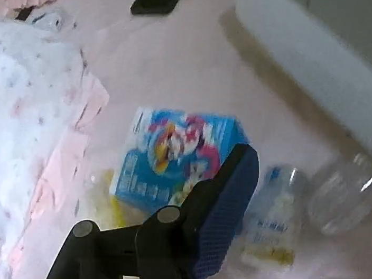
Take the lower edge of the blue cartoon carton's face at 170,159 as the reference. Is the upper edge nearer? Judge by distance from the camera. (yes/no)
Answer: No
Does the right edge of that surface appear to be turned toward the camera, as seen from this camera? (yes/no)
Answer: Yes
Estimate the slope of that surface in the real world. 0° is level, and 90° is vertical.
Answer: 2°
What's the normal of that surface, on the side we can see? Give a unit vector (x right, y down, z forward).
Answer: x=-0.39, y=-0.45, z=-0.80
